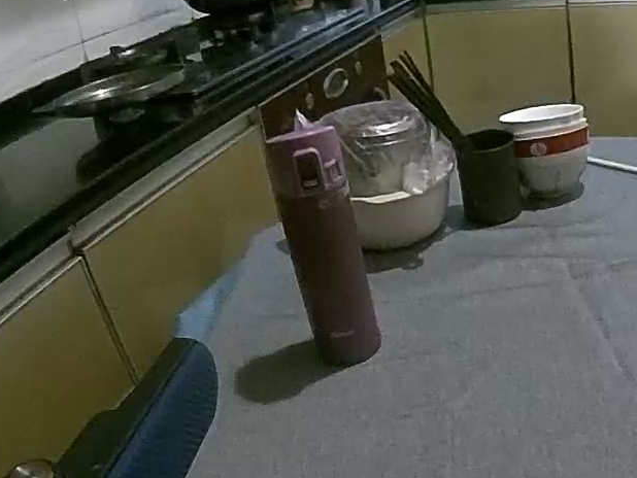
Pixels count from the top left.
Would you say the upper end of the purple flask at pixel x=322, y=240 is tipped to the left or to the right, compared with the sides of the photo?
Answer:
Left.
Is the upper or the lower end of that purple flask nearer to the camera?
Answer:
Upper.
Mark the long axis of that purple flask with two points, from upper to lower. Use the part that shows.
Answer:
x=296, y=113 and x=352, y=366
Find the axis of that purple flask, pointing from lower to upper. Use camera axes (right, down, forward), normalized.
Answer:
(-0.19, -0.86, -0.47)
